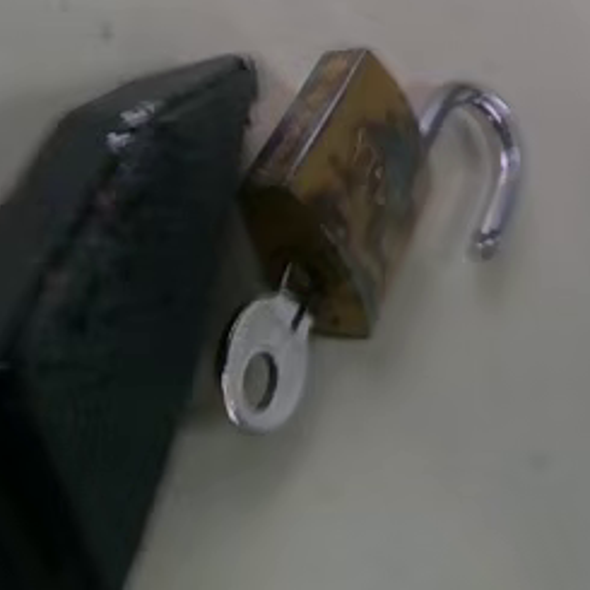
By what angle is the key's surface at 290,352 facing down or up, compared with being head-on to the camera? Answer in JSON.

{"direction": "up", "degrees": 1}

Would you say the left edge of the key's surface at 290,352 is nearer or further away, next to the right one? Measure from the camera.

Nearer.

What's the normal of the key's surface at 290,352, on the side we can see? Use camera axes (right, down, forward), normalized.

[0.81, -0.04, -0.58]

